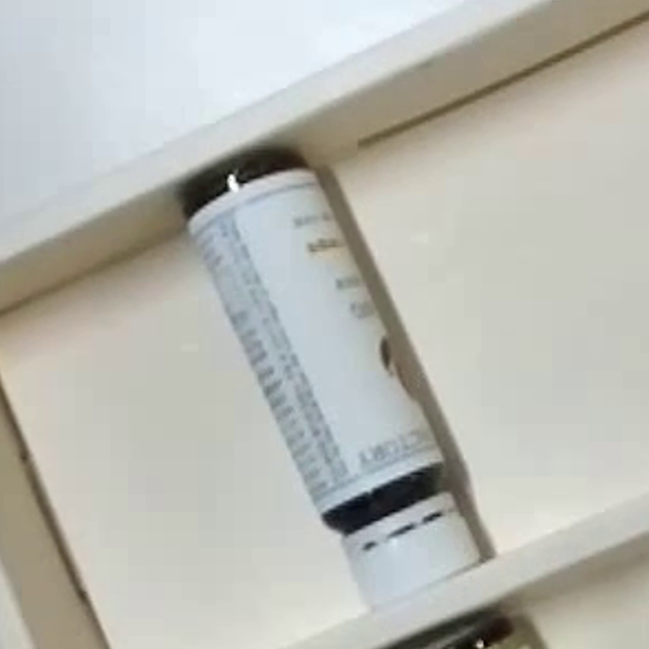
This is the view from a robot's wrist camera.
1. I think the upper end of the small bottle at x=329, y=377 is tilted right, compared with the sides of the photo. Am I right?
no
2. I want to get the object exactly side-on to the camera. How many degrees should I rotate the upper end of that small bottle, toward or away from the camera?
turn it 8° toward the camera
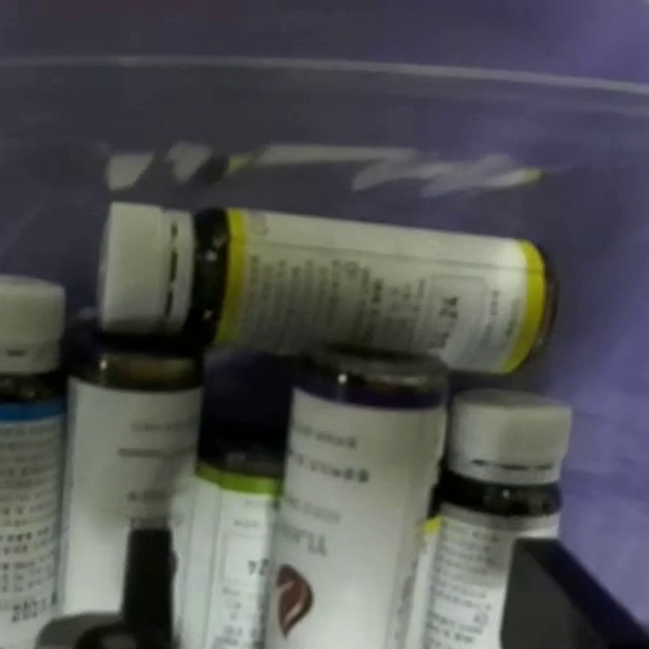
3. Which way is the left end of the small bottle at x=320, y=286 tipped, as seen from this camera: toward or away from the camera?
toward the camera
